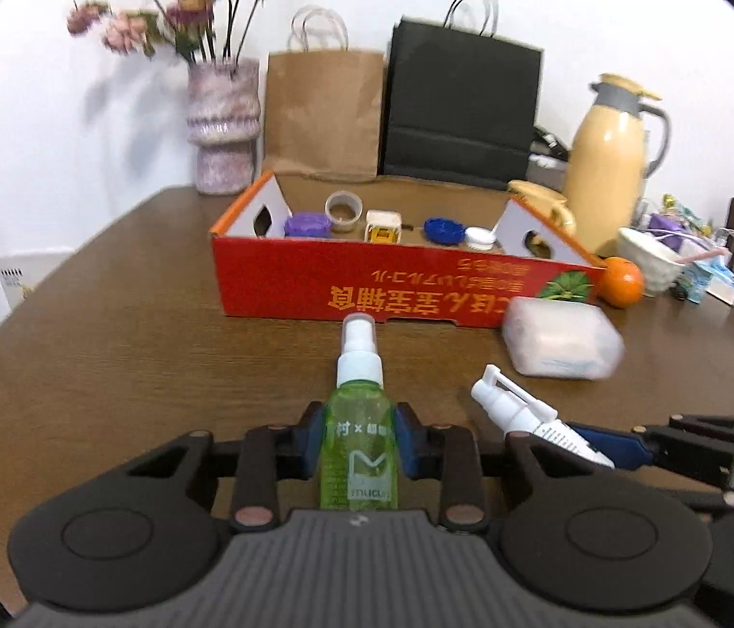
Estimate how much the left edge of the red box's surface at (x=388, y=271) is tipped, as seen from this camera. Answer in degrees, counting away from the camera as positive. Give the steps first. Normal (right, down, forward): [0.05, 0.60, -0.80]
Result: -7
